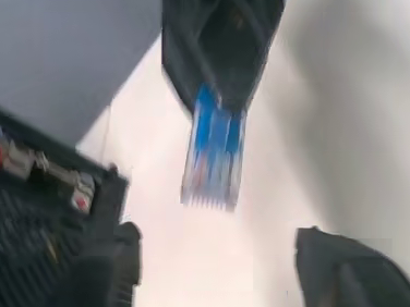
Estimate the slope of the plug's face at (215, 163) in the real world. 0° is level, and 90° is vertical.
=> 48 deg.
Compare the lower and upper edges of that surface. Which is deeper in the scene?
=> Upper.
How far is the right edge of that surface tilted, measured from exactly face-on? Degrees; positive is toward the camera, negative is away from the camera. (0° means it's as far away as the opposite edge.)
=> 3
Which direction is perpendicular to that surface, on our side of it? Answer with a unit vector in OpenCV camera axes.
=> (-0.07, -0.50, -0.86)
